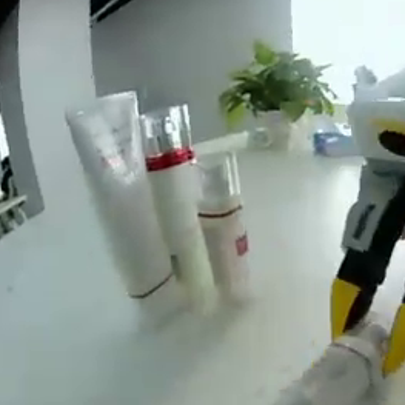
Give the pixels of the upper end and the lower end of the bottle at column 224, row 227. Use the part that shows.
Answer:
column 217, row 154 and column 234, row 301
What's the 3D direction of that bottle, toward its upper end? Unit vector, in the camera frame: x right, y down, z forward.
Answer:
[-0.14, -0.97, -0.19]
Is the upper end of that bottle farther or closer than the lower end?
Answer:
Closer
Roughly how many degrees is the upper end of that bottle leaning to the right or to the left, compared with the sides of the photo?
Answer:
To the left by 7°
